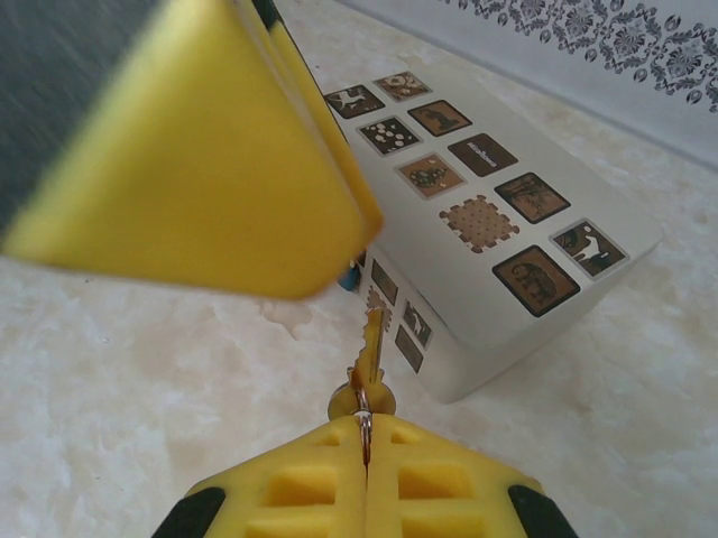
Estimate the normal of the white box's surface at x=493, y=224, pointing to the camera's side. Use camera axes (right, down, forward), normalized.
(0.05, -0.59, -0.80)
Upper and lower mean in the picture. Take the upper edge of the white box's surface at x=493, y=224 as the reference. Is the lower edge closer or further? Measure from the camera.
closer
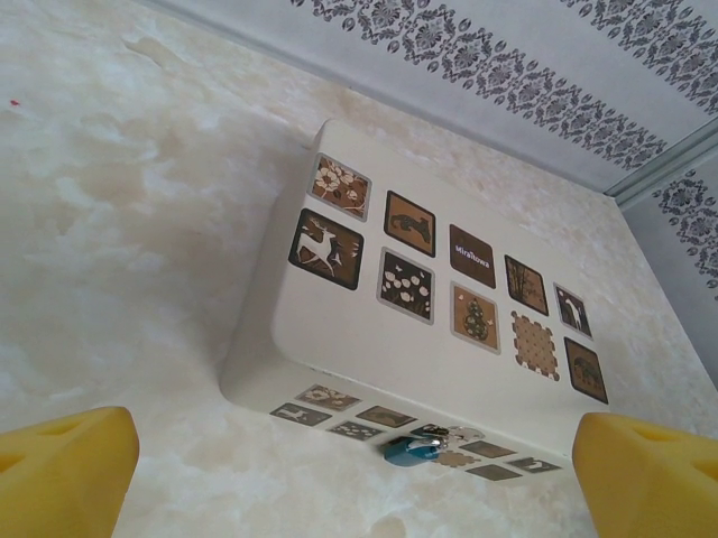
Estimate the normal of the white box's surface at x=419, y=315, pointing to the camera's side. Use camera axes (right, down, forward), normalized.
(0.52, -0.48, -0.71)
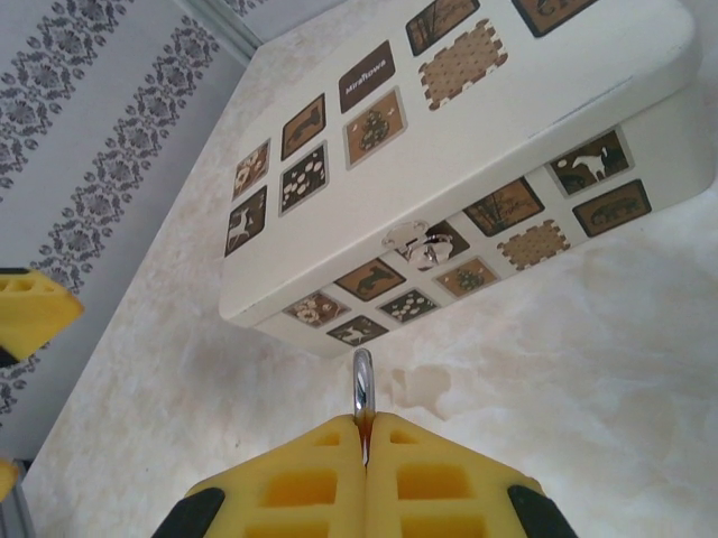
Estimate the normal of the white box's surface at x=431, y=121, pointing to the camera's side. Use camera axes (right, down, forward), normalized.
(-0.63, -0.42, -0.65)
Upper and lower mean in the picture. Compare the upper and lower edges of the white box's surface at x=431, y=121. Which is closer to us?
lower
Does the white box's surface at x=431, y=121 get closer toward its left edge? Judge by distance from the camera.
nope
